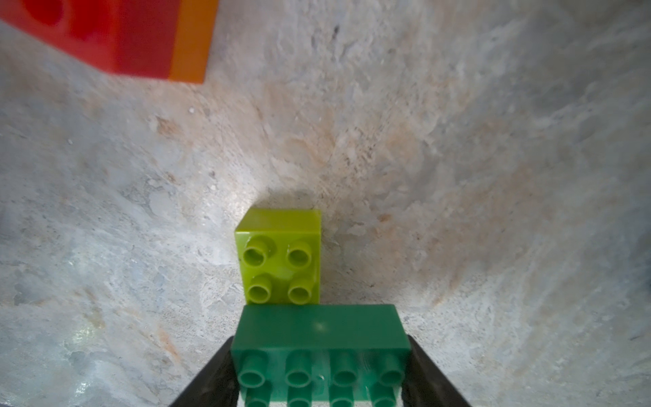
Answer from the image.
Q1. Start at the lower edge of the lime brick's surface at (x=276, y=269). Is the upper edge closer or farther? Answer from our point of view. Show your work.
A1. Normal (right, down, forward): [0.08, 0.32, -0.95]
Result: closer

